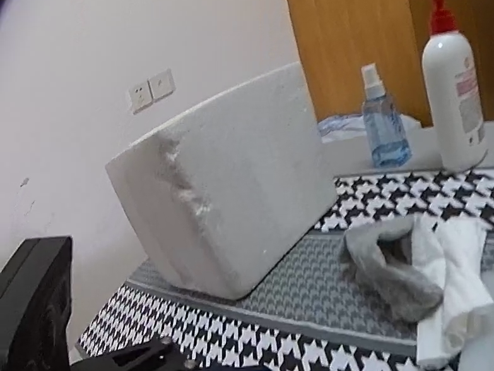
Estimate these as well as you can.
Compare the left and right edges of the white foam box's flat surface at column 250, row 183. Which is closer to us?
the left edge
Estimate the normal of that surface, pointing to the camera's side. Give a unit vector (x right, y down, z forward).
x=0.59, y=-0.05, z=-0.81
